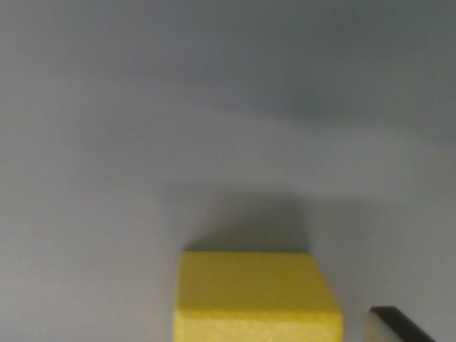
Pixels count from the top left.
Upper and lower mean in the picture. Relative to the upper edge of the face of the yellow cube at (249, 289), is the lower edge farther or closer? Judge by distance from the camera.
Closer

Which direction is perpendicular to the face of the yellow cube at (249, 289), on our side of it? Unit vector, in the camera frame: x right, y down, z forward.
[0.01, -0.97, -0.24]

